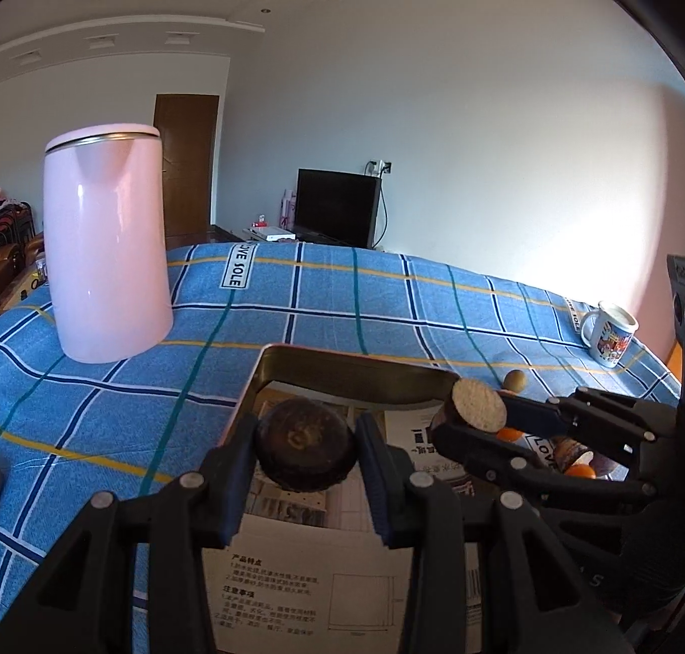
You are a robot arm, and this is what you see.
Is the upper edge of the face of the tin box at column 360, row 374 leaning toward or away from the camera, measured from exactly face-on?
Toward

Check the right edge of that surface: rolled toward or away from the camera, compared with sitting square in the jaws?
Toward

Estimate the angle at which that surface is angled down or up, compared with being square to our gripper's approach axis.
19 degrees down

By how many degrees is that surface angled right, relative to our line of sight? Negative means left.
-1

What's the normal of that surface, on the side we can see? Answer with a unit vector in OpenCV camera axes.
x=-0.05, y=0.51, z=-0.86

